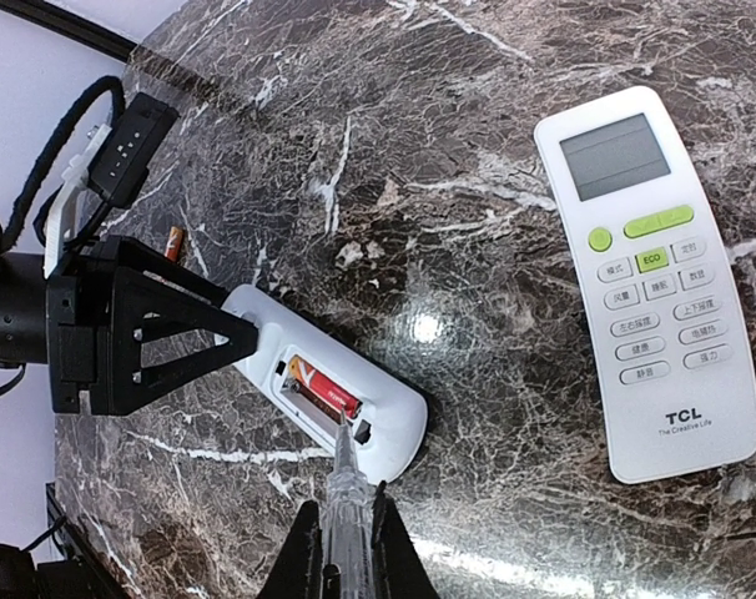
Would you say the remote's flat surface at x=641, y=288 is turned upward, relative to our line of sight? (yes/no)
yes
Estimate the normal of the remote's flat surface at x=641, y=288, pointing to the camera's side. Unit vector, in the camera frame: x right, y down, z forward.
x=-0.55, y=-0.16, z=-0.82
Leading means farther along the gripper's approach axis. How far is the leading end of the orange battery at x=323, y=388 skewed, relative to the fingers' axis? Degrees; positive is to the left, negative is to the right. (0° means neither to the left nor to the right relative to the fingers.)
44
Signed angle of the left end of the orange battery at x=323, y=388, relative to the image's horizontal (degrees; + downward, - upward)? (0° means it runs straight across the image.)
-36
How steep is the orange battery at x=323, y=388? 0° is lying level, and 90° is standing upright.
1°
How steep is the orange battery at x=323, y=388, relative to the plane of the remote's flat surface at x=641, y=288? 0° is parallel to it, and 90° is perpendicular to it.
0°
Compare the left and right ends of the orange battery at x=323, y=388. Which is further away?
left
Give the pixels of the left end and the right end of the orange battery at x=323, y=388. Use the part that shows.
x=289, y=362 and x=358, y=413
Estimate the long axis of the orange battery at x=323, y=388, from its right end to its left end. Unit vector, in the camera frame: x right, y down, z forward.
x=-0.74, y=-0.36, z=0.57
